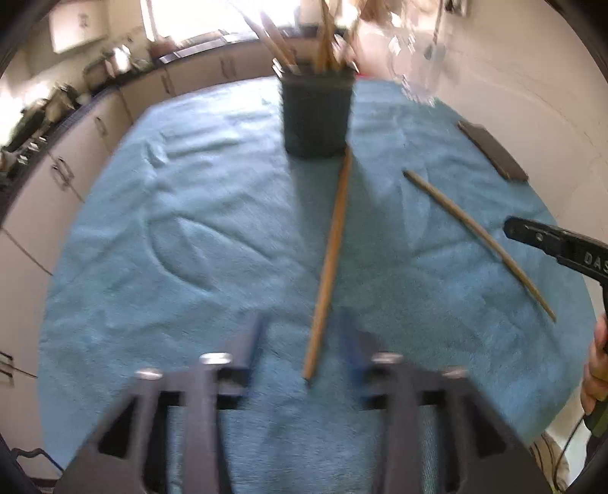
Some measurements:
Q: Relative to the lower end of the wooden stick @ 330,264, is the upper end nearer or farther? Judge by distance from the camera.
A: farther
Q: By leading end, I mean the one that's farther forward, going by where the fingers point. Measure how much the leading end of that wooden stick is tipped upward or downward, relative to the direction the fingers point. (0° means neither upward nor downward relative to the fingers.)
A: 43 degrees up
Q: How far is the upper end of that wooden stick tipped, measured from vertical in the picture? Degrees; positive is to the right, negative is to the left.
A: 10
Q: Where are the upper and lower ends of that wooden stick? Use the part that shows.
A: 348,146 and 307,380
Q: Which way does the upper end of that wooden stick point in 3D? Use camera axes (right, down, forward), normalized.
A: (0.21, -0.81, 0.55)
